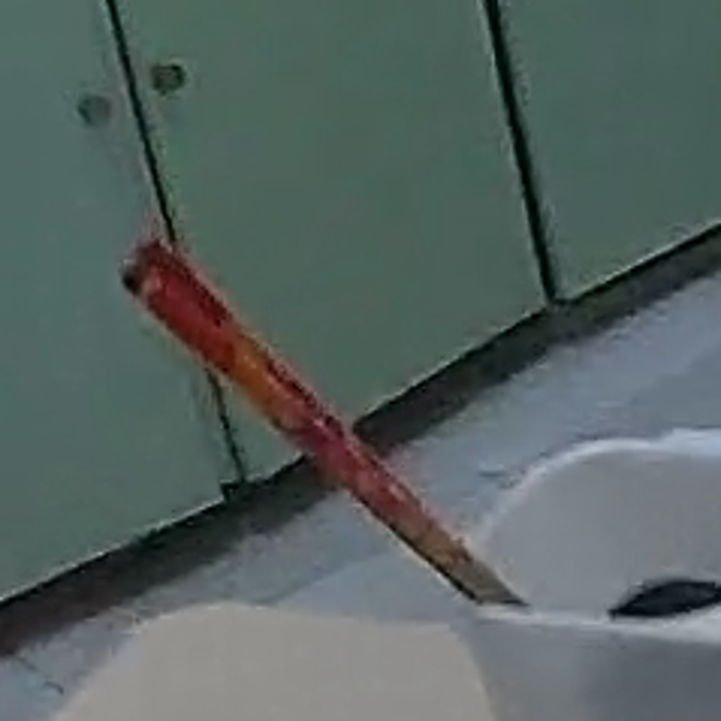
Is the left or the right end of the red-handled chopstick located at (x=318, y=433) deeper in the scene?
Right.
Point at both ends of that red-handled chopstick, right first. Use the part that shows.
(x=509, y=610) and (x=131, y=254)
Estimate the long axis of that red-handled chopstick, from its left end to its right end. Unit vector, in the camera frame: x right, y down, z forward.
[0.66, 0.64, 0.40]
